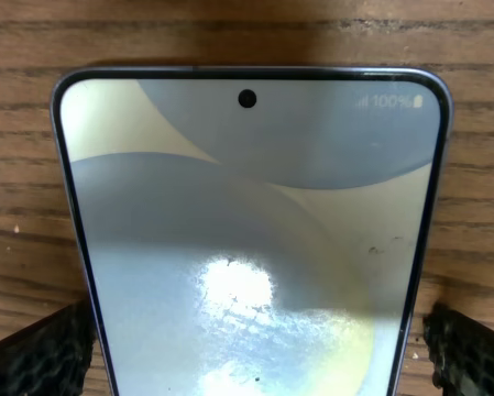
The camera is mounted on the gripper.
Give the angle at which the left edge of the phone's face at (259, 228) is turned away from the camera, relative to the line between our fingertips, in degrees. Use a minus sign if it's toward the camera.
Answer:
1
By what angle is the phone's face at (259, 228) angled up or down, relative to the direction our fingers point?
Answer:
4 degrees up
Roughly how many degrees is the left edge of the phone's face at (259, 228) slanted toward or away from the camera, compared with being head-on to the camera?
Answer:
2 degrees away from the camera
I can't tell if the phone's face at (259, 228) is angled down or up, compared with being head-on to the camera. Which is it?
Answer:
down
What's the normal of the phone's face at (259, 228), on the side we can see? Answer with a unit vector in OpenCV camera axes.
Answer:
(-0.06, 0.37, -0.93)
